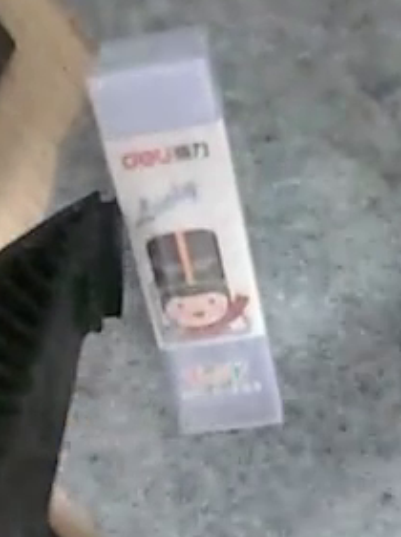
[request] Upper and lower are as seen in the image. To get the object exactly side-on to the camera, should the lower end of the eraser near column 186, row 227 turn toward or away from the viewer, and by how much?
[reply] turn it 35° toward the viewer
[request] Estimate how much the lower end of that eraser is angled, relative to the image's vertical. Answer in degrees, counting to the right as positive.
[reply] 15
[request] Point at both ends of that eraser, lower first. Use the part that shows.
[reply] column 240, row 433 and column 137, row 35
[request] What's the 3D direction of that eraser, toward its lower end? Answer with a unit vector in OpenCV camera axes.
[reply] (0.20, 0.79, 0.58)
